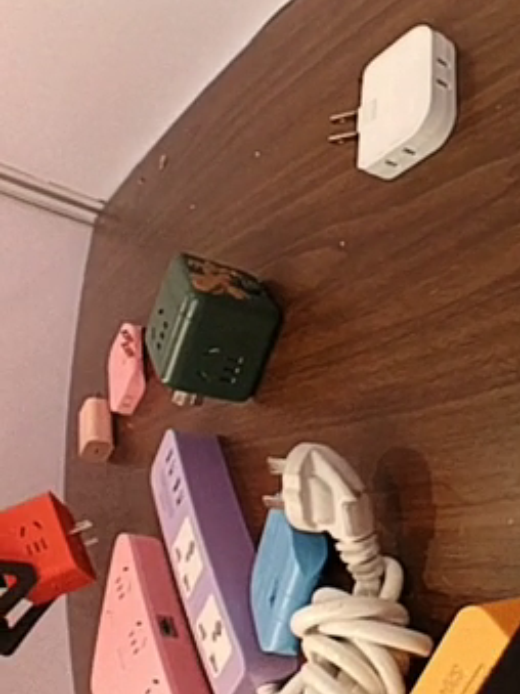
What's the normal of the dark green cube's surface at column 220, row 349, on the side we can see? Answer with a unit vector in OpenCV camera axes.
x=0.32, y=0.48, z=-0.82
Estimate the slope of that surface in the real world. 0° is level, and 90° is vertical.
89 deg
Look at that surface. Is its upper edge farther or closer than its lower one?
closer
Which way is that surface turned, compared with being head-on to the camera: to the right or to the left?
to the right
